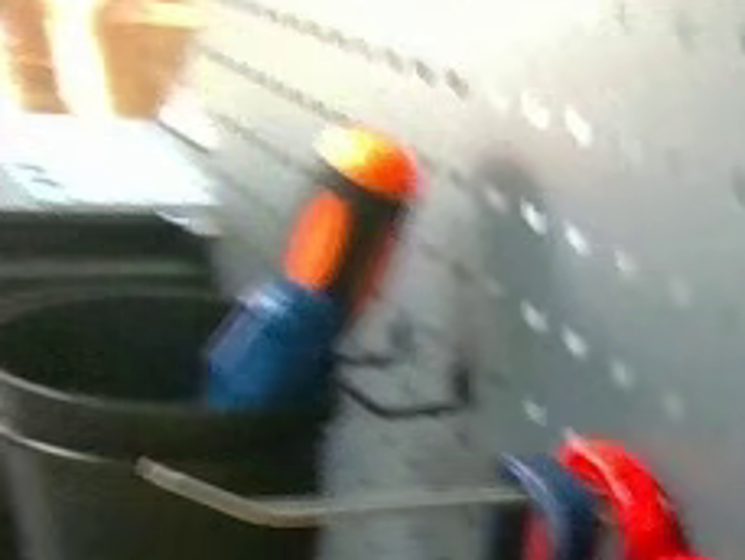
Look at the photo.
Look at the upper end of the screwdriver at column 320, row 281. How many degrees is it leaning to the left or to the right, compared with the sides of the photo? 29 deg right.
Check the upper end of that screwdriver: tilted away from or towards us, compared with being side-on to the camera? Towards.
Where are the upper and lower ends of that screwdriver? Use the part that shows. column 396, row 143 and column 243, row 421
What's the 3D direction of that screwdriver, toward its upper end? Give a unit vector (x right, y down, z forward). (0.47, -0.86, -0.19)
